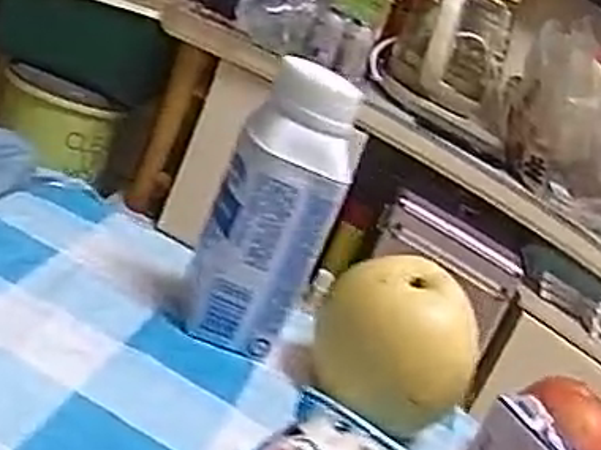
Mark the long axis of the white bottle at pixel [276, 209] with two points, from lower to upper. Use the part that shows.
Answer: [213, 347] and [330, 70]
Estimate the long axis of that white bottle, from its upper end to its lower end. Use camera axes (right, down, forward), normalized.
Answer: x=-0.43, y=0.87, z=0.22
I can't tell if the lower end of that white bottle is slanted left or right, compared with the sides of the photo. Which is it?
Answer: Left.
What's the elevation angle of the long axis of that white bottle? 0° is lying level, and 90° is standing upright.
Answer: 87°.
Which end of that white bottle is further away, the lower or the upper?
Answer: Lower.
